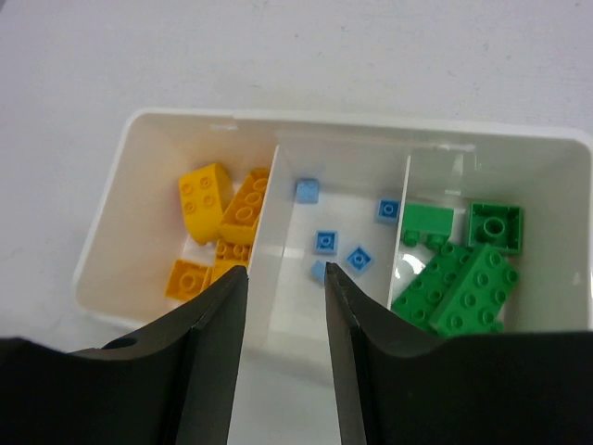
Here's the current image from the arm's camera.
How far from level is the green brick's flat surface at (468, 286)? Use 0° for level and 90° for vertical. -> 27 degrees
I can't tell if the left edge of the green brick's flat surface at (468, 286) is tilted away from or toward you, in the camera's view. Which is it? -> toward
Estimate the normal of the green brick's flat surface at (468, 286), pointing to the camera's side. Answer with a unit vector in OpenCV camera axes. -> x=0.23, y=-0.16, z=-0.96
